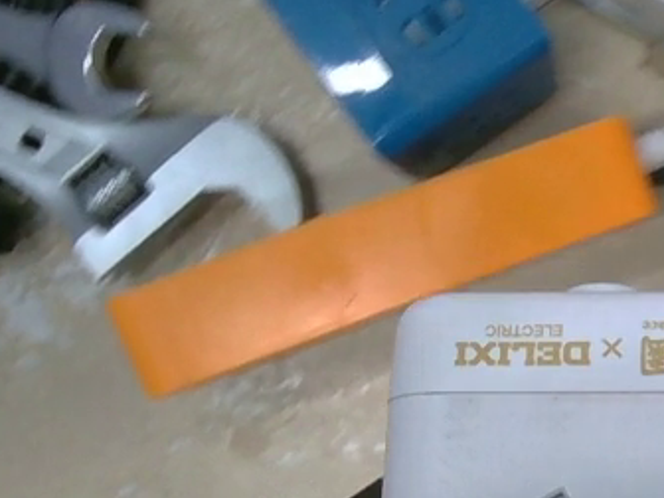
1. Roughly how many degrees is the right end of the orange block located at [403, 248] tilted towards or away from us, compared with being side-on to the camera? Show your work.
Ends: right [641, 155]; left [130, 356]
Axis, left to right (right, down, forward): x=0.89, y=-0.38, z=-0.25
Result: 11° towards
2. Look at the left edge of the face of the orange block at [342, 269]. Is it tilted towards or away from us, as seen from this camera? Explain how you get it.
Normal (right, down, forward): x=-0.28, y=-0.01, z=-0.96
Result: Away
